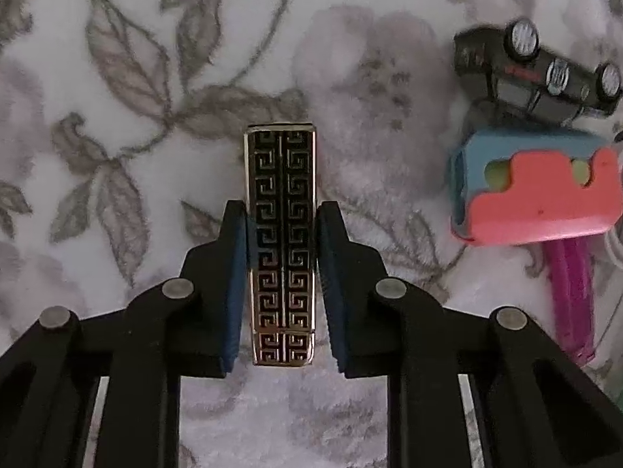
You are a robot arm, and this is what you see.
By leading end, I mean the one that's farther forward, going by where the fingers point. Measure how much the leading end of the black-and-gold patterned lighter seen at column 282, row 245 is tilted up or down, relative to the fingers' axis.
75 degrees up
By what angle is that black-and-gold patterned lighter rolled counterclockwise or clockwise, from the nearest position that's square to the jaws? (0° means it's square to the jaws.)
0 degrees
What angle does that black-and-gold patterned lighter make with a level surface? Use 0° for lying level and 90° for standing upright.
7 degrees
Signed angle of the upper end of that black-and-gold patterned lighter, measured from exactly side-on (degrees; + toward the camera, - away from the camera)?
22
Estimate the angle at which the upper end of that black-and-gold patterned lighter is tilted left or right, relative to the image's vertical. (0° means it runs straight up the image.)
1 degree right
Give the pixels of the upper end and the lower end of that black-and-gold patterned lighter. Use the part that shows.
column 285, row 122 and column 280, row 367
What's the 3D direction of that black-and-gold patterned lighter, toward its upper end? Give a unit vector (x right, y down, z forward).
(0.03, -0.95, -0.31)
